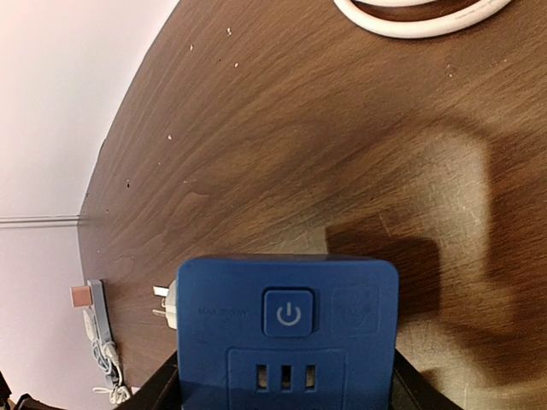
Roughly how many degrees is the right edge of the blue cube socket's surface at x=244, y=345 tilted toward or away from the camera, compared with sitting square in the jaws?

0 degrees

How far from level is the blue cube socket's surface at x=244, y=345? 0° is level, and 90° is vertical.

44 degrees

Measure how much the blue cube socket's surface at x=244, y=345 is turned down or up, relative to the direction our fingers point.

Up by 32 degrees

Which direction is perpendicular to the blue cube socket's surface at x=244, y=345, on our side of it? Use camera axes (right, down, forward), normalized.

[-0.03, -0.14, -0.99]

